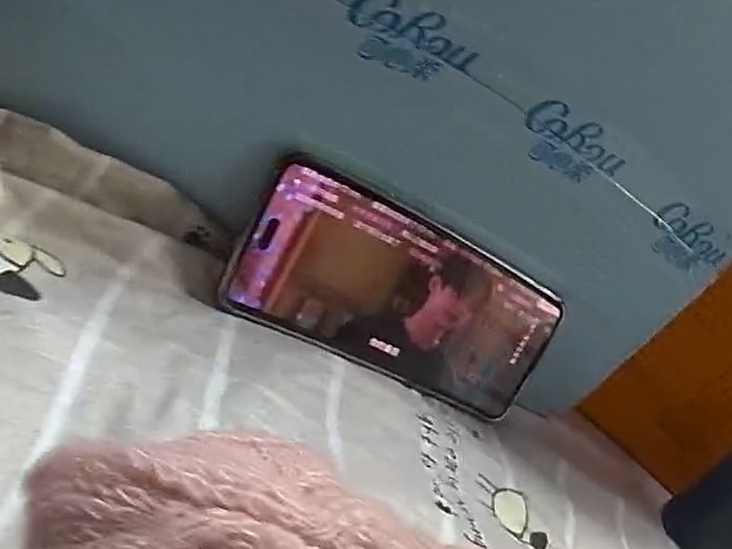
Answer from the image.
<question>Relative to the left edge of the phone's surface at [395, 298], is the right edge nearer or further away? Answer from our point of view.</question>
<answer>further away</answer>
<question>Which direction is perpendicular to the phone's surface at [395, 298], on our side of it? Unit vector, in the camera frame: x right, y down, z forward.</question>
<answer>[0.41, 0.18, -0.89]</answer>
